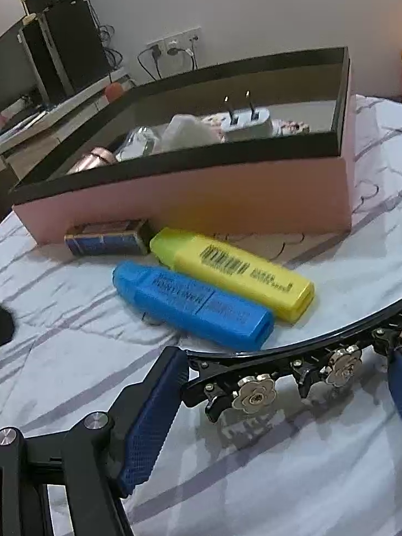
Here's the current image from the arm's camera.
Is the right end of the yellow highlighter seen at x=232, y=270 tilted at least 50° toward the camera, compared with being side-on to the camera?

no

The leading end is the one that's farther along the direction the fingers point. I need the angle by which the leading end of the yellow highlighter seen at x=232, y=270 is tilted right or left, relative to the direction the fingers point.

left by 58°

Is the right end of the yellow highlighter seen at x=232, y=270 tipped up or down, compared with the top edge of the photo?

down

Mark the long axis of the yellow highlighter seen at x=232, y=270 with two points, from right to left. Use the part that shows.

x=312, y=303 and x=153, y=236

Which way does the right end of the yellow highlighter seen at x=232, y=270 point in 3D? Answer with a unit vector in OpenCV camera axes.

x=0.70, y=0.31, z=-0.64

